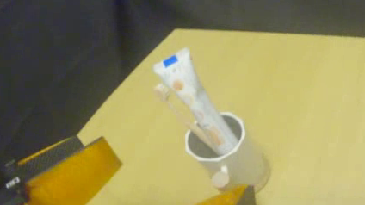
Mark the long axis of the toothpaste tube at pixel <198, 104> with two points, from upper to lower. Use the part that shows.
<168, 56> and <232, 150>
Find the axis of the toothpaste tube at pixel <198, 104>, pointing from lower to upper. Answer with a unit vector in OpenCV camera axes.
(-0.49, -0.79, -0.37)
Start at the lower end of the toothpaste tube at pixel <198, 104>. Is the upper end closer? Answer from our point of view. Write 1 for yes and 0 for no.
1
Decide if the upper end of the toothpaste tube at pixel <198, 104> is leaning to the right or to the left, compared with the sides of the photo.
to the left
